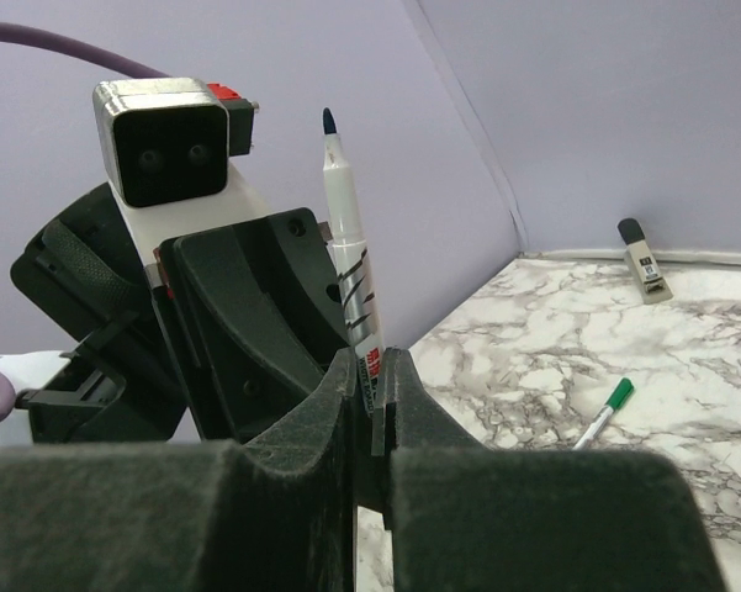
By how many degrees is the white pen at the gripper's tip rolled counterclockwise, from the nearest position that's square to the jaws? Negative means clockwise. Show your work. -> Ends: upper 326,108; lower 378,413
Axis, lower to upper (right, down, forward): x=-0.16, y=-0.98, z=-0.12
Fingers: x=0.02, y=-0.77, z=0.64
Result: 12
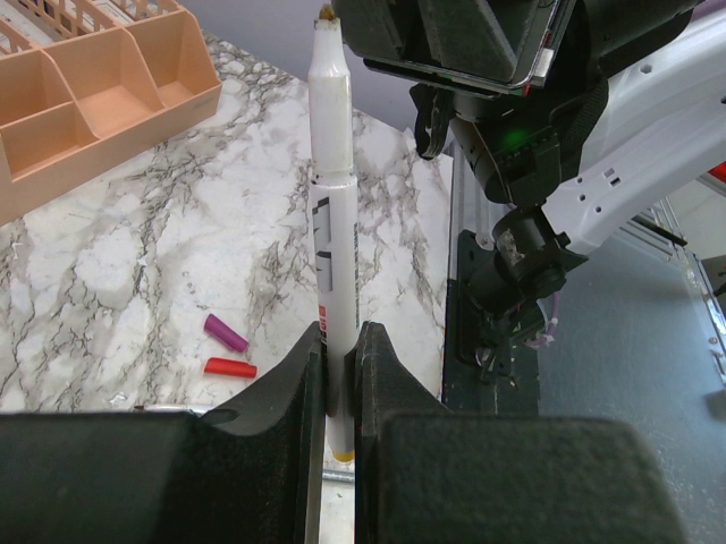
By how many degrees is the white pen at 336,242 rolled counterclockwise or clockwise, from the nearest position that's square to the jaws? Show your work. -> Ends: upper 327,5; lower 345,461
Axis, lower to upper (right, down, forward): x=0.00, y=-0.86, z=-0.51
Fingers: x=0.00, y=-0.76, z=0.65
Result: 0°
